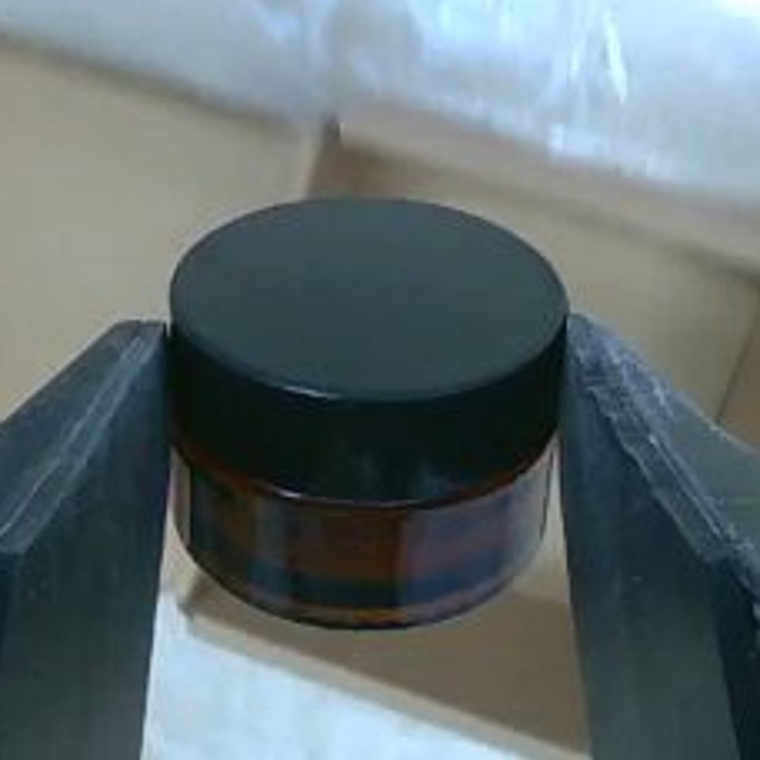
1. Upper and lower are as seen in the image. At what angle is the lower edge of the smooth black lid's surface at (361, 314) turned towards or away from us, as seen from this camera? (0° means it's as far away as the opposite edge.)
63° towards us.
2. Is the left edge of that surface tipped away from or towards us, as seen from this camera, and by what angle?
5° towards us.
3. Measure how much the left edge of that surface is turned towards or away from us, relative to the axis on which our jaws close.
3° towards us.
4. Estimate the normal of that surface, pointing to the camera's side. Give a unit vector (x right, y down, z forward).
(0.05, -0.87, -0.50)
